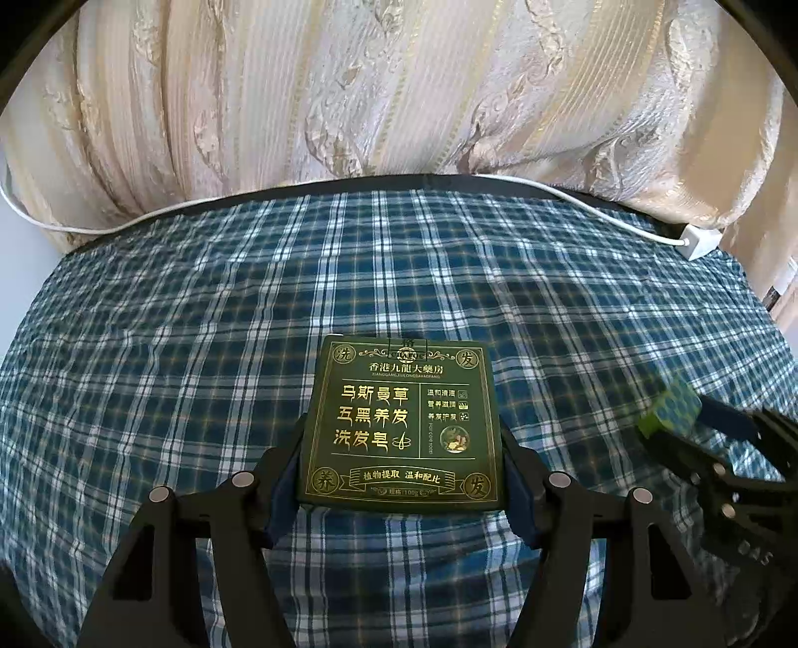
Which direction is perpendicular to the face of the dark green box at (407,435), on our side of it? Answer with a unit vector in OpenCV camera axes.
x=0.03, y=-0.63, z=-0.77
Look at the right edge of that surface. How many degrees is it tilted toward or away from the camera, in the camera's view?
Away by 3 degrees
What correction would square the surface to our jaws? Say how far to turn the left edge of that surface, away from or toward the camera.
Turn it away from the camera by 1 degree
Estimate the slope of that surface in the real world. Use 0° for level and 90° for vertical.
2 degrees
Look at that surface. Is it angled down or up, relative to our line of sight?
Up
